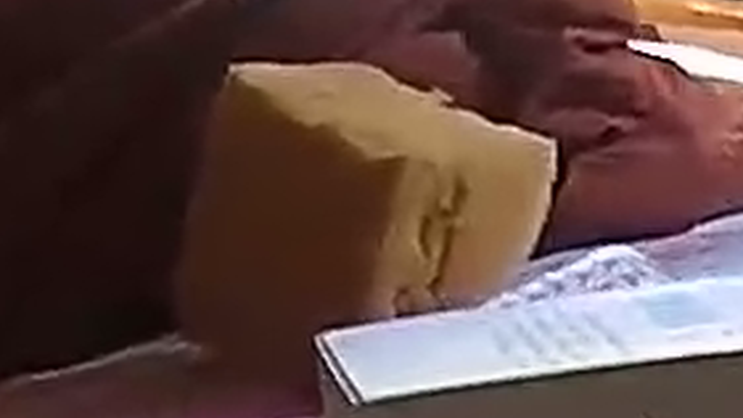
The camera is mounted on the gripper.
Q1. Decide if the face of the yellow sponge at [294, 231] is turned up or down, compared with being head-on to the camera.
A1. Down

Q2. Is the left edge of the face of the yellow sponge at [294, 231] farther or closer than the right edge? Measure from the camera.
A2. Farther

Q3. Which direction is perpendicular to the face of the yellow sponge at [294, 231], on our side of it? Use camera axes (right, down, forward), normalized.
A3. x=-0.72, y=0.13, z=-0.69

